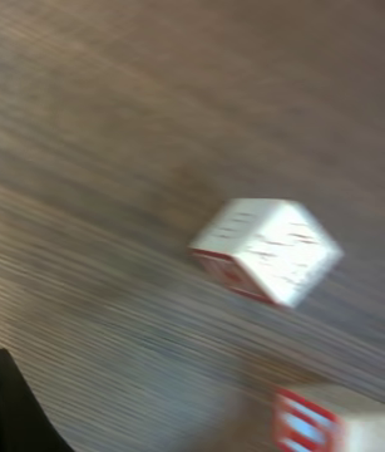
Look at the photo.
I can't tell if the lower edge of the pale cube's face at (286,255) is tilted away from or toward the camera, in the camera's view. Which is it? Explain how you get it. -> Normal (right, down, forward): [0.50, 0.09, -0.86]
Result: away
